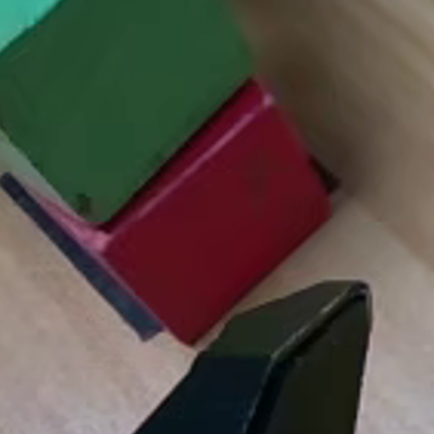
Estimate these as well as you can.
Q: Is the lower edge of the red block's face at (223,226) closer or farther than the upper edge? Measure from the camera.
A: Farther
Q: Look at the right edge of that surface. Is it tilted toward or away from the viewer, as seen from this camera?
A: Away
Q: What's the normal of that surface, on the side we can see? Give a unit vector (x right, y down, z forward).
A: [0.58, 0.57, -0.59]
